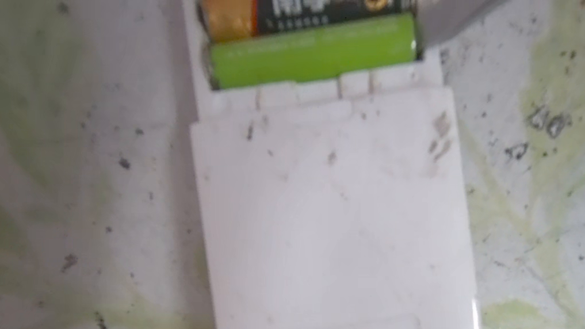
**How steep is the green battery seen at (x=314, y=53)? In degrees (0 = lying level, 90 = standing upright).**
6 degrees.

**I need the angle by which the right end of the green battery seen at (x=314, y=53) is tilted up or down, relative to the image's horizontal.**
9 degrees up.

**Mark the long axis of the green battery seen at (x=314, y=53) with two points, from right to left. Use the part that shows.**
(x=416, y=37) and (x=210, y=70)

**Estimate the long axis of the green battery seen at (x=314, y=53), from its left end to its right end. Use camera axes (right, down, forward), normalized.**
(0.97, -0.18, -0.13)

